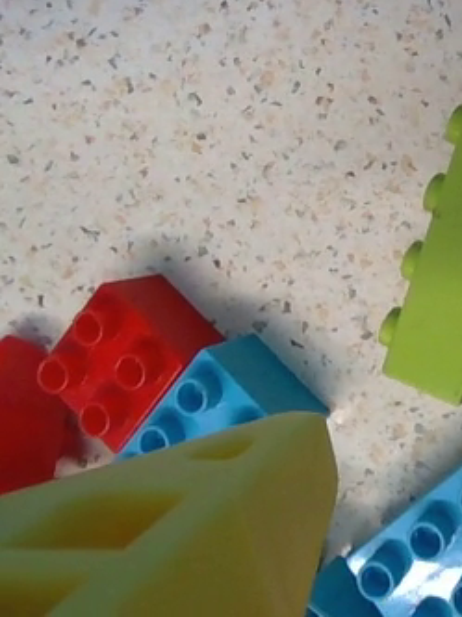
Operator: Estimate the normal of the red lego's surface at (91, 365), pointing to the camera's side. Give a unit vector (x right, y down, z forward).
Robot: x=-0.58, y=0.13, z=-0.81
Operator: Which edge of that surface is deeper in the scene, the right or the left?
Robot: Left.
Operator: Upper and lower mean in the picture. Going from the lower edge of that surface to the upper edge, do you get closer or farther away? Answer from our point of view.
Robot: Closer.
